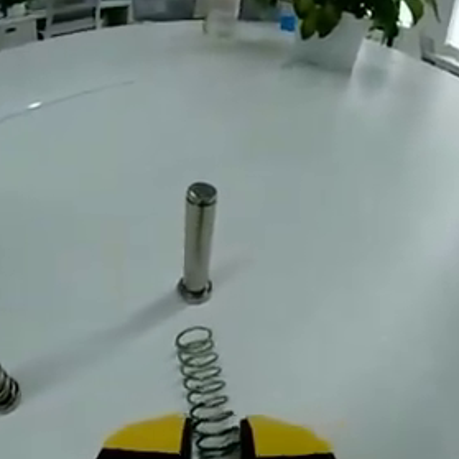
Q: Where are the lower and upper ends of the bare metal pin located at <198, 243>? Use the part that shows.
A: <195, 303> and <202, 183>
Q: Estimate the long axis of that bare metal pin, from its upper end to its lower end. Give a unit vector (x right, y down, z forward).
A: [-0.11, 0.75, 0.65]
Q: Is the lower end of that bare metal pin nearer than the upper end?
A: nope
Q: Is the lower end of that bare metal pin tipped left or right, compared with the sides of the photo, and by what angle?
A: left by 4°
